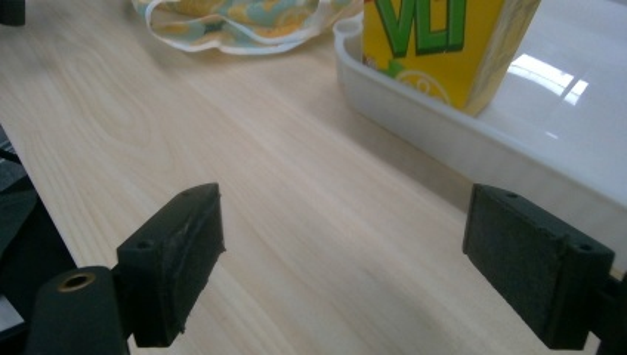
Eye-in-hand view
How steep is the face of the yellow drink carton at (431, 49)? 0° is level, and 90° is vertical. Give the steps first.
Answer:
Normal (right, down, forward): (-0.67, 0.63, -0.38)
Up: (-0.11, -0.52, -0.85)
Result: 86 degrees
